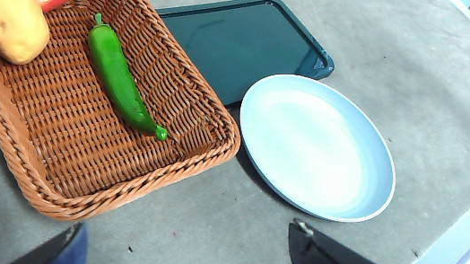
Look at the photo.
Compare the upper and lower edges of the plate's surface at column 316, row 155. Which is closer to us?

the lower edge

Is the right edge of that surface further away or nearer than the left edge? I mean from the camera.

further away

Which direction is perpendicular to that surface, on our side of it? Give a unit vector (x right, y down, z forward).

[0.42, -0.58, -0.70]

